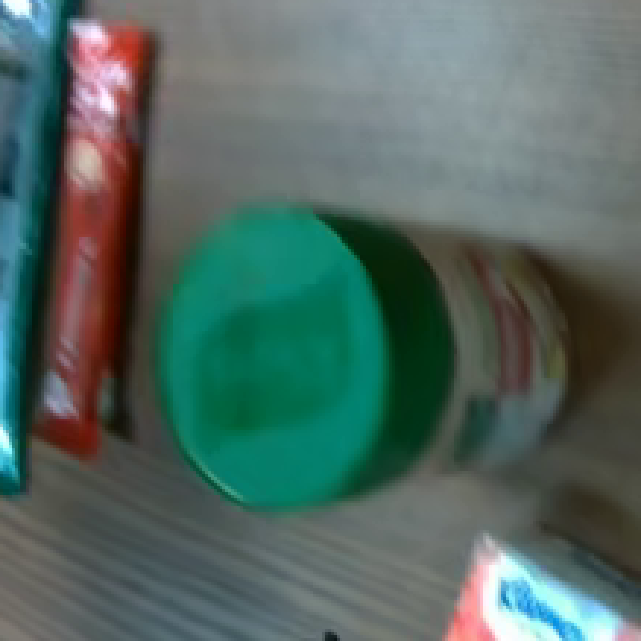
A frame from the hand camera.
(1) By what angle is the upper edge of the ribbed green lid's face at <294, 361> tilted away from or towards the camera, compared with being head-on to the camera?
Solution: 3 deg towards the camera
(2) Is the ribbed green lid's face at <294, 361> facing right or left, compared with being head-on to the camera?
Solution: left
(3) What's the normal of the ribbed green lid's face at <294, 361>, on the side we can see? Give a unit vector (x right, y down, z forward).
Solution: [-0.65, 0.00, -0.76]
